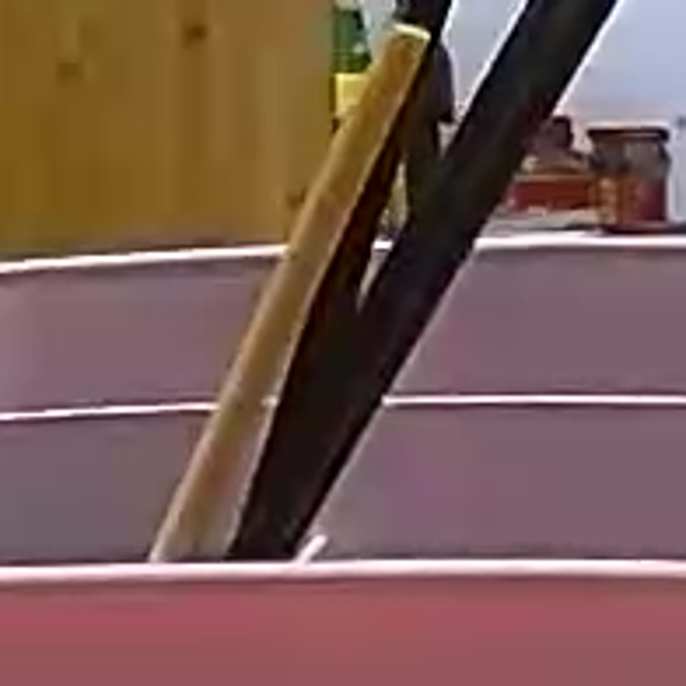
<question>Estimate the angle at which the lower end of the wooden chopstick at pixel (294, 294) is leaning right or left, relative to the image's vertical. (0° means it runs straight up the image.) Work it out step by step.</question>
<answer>Ends: lower (177, 567); upper (413, 24)
Result: left by 24 degrees</answer>
